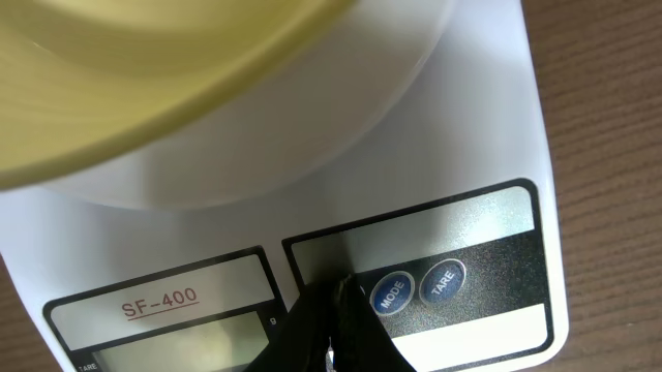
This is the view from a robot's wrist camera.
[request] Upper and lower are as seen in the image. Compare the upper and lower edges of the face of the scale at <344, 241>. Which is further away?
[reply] The lower edge.
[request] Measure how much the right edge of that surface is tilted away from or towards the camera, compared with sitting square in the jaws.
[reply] 0 degrees.
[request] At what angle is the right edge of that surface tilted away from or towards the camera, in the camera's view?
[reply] 2 degrees away from the camera.
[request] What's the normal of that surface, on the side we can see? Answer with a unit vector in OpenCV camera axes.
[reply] (-0.01, 0.24, -0.97)
